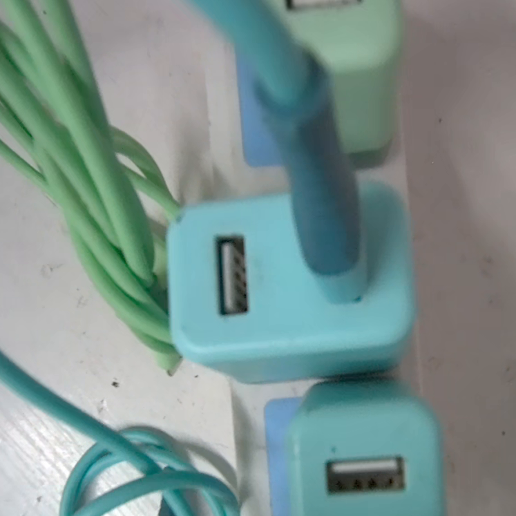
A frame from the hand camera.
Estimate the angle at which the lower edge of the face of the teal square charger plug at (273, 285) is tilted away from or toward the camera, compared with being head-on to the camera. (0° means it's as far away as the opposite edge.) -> toward by 14°
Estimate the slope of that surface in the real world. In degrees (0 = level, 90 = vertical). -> 6°
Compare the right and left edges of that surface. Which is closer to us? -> right
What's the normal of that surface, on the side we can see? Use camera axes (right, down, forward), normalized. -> x=-0.23, y=-0.29, z=-0.93
